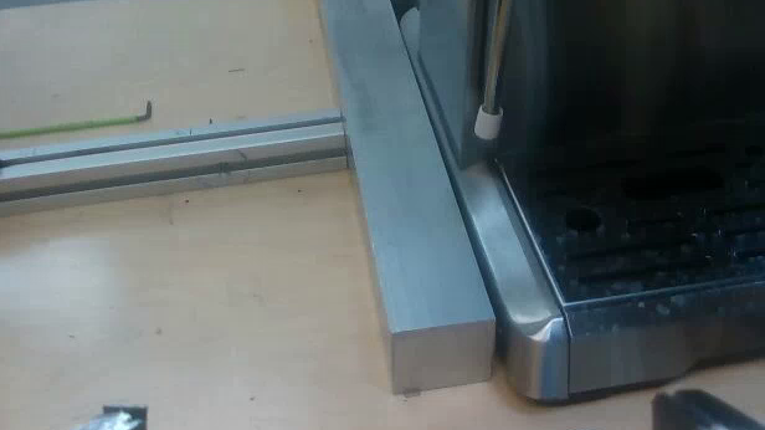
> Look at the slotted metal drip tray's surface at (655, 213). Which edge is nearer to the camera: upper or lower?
lower
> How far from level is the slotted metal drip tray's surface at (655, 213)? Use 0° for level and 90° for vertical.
0°
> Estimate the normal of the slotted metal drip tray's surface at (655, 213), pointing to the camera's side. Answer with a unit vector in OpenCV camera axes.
x=-0.03, y=-0.72, z=-0.69
